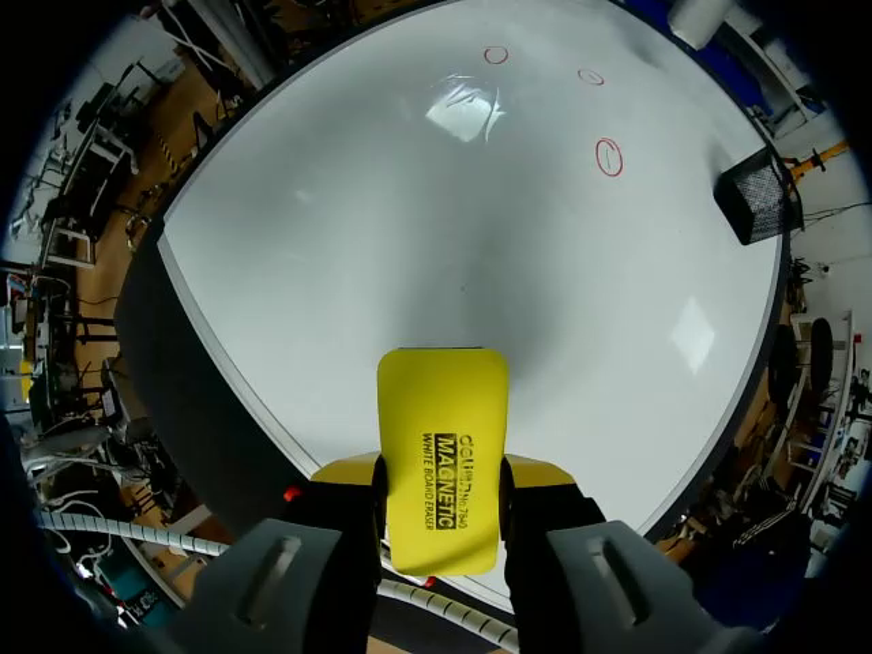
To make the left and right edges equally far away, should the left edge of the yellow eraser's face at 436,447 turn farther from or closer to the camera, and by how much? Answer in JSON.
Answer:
{"turn": "closer", "degrees": 1}
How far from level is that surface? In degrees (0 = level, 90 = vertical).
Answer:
5°
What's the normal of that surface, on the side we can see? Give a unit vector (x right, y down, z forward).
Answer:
x=-0.03, y=-0.11, z=-0.99
